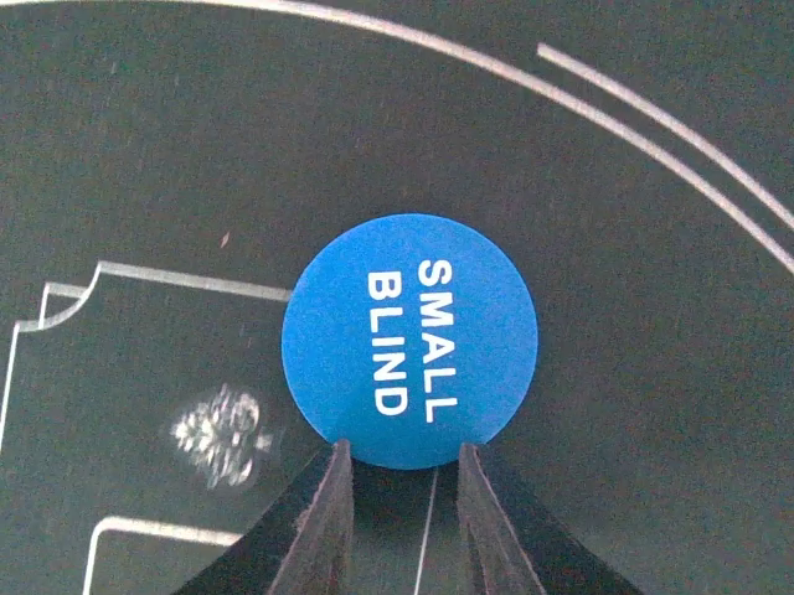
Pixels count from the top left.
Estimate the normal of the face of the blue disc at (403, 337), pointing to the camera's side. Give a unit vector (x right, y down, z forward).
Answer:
(0.03, -0.01, -1.00)
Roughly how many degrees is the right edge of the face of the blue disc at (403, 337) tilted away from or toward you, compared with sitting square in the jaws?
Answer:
Away by 2°
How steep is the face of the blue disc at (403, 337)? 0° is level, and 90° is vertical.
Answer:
2°
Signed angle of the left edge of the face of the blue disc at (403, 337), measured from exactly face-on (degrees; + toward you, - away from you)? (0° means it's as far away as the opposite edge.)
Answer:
2
